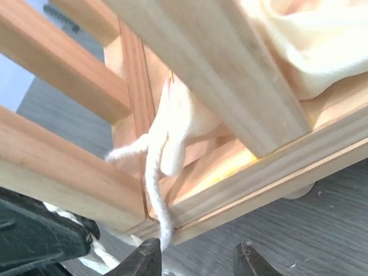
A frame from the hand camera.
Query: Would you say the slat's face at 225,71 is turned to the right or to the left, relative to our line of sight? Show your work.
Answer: Normal (right, down, forward): (0.18, 0.73, -0.66)
Result: Right.
